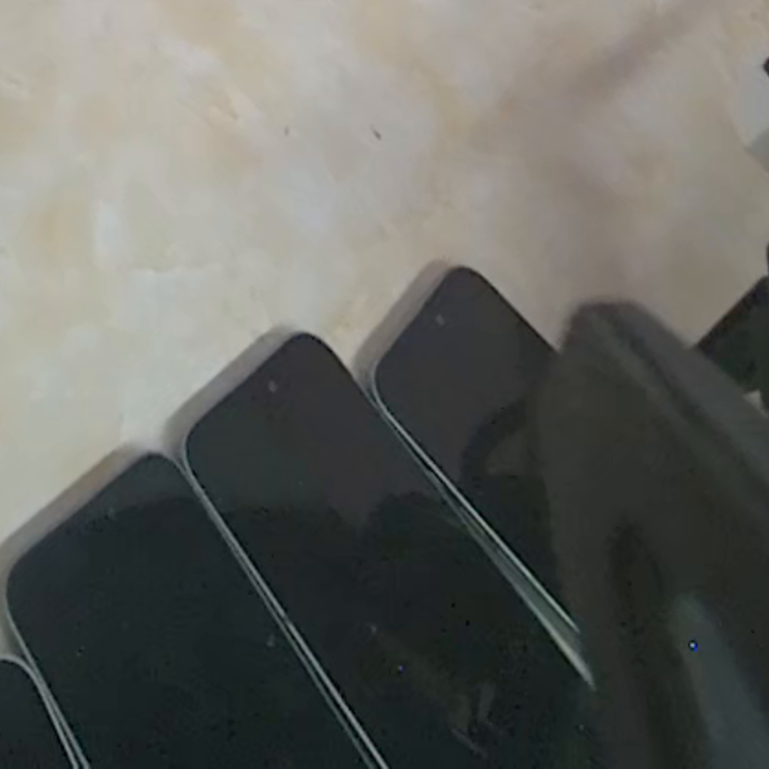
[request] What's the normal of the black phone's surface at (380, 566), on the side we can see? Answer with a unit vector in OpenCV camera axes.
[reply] x=0.44, y=-0.36, z=-0.82
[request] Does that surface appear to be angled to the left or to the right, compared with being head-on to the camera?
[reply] Right
